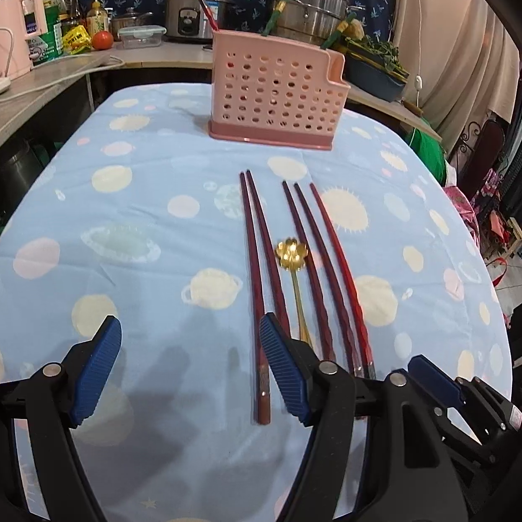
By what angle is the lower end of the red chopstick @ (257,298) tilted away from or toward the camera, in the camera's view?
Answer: toward the camera by 32°
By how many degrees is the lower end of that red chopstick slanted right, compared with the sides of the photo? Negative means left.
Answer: 5
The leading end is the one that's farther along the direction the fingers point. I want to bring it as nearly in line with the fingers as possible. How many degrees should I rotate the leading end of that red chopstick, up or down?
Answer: turn it down by 38°
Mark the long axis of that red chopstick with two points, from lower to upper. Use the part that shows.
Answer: (262,424) and (241,172)
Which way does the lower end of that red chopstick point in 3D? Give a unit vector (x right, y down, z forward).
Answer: [0.11, 0.83, -0.55]
